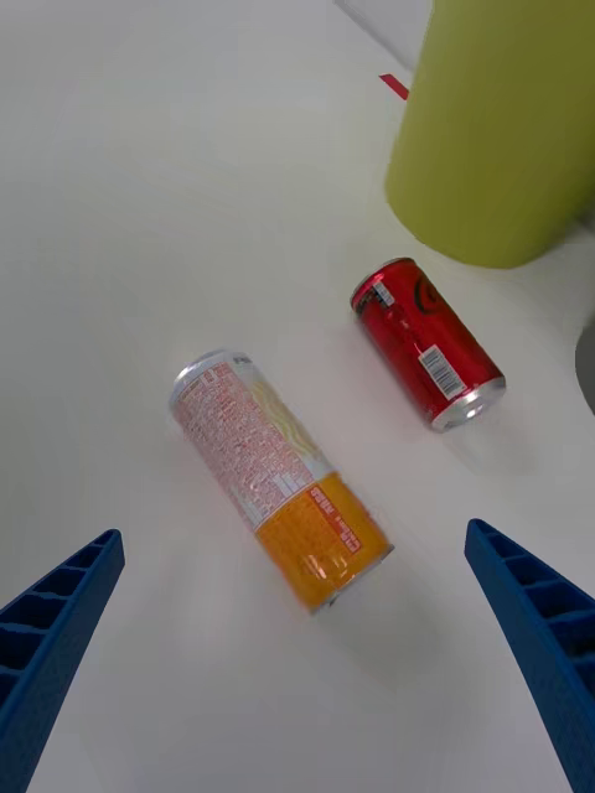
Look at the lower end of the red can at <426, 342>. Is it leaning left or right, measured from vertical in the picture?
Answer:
right
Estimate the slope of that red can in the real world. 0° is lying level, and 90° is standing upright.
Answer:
1 deg
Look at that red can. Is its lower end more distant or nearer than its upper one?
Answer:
nearer
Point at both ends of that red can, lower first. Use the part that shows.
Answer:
<476, 415> and <376, 270>
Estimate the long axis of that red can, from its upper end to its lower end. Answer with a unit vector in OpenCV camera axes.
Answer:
(0.45, 0.82, -0.35)
